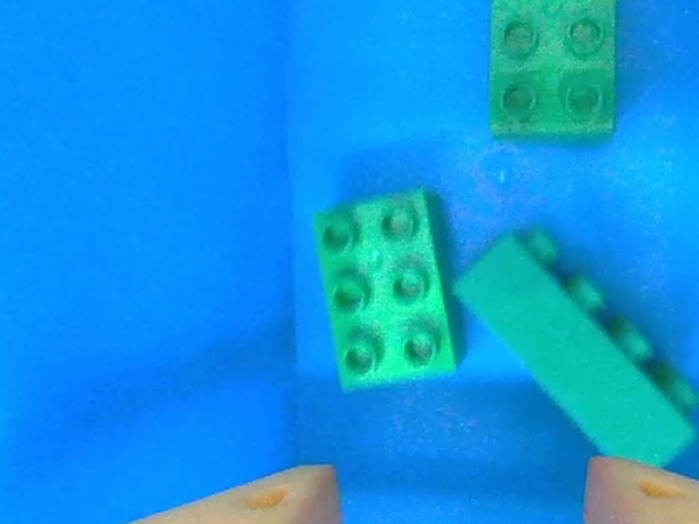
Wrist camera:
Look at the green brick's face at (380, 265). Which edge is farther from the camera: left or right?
left
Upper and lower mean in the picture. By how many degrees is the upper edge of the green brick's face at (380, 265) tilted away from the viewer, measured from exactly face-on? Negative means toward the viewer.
-2
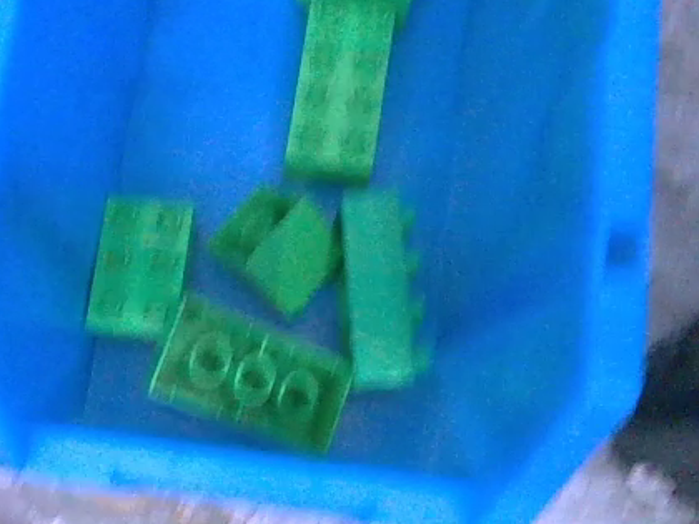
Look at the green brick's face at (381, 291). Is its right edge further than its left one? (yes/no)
yes
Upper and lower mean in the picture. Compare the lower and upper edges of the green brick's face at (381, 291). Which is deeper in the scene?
upper
